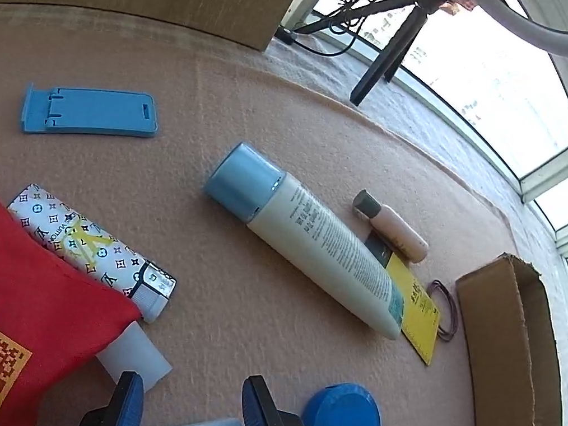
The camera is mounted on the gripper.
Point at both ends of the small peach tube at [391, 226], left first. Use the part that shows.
[355, 196] and [424, 258]

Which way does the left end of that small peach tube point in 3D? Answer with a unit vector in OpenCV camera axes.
(-0.81, -0.57, -0.13)

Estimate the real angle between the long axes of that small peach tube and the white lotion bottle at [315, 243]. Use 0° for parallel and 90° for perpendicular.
6 degrees

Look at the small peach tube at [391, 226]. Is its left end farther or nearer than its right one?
Nearer

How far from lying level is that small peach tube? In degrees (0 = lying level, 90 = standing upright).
4 degrees

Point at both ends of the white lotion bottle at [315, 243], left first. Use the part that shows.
[220, 162] and [403, 331]

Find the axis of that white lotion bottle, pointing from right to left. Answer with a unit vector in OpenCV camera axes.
(-0.74, -0.64, -0.18)

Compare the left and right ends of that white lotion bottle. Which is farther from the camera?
Right

